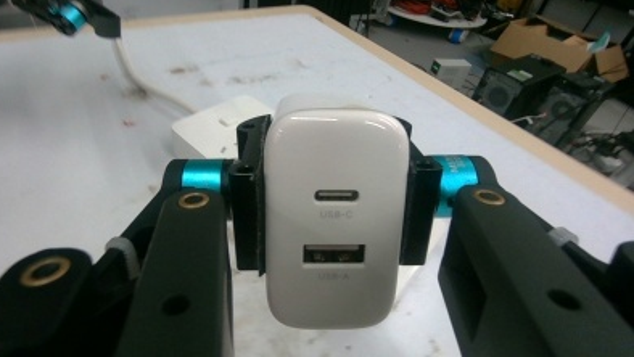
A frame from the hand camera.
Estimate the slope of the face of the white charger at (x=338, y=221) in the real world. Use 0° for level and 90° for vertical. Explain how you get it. Normal (right, down, forward): x=0.05, y=0.28, z=-0.96
Up: x=0.17, y=-0.72, z=-0.67
Result: 63°
